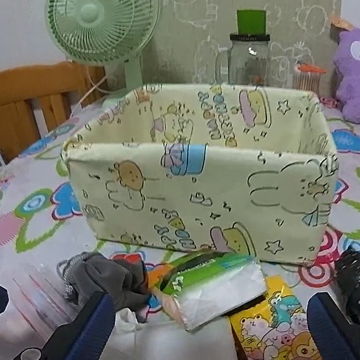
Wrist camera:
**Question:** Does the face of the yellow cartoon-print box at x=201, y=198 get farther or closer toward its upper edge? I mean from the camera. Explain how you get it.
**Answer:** Normal (right, down, forward): (-0.27, 0.55, -0.79)
Result: Closer

